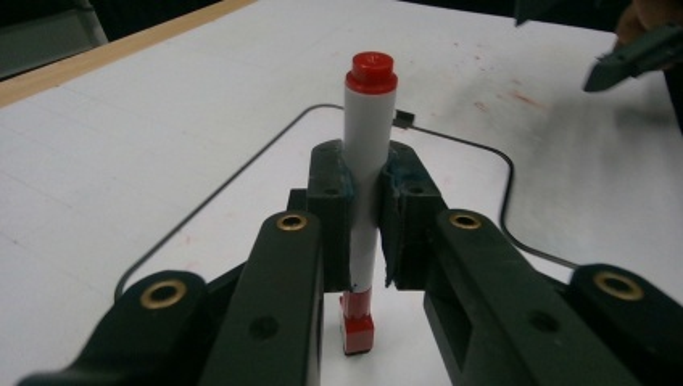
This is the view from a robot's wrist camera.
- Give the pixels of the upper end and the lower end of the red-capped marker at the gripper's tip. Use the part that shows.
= column 374, row 52 and column 354, row 355
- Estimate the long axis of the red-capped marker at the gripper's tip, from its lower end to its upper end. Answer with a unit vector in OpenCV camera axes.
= [0.03, -0.88, -0.47]
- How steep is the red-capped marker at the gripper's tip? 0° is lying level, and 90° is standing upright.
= 74°
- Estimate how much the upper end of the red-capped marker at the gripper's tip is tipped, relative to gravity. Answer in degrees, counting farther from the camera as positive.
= 16
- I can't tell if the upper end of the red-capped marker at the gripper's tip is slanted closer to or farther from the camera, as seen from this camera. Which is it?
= Closer
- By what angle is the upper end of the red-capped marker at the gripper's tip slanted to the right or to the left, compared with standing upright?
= 2° left
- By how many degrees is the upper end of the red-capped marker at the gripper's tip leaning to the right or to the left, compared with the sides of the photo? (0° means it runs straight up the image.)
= 4° right
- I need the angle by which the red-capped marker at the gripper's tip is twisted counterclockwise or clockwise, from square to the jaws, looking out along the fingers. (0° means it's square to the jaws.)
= 2° CW
